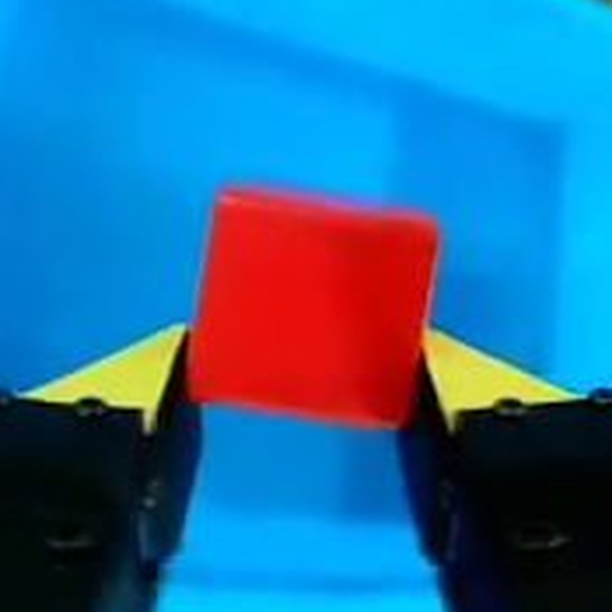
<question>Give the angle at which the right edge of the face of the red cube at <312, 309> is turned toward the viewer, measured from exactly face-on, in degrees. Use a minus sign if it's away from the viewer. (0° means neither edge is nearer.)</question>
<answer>-3</answer>
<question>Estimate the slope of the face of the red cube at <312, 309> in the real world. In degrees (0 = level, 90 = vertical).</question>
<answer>24 degrees</answer>
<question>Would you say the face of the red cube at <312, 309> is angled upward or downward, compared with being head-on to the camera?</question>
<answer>down</answer>
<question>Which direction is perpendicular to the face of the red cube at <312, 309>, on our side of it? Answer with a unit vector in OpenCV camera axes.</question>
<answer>(0.03, 0.18, -0.98)</answer>
